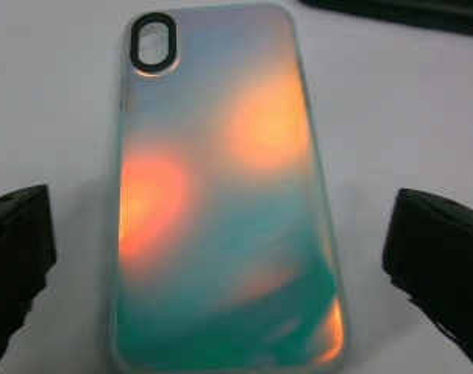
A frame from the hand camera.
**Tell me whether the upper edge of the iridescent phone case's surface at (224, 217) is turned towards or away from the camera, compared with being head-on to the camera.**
Away.

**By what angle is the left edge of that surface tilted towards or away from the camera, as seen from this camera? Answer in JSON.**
{"direction": "towards", "degrees": 3}

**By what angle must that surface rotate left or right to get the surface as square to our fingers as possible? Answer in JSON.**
{"turn": "right", "degrees": 4}

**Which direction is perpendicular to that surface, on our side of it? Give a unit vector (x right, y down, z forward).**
[0.08, -0.36, -0.93]

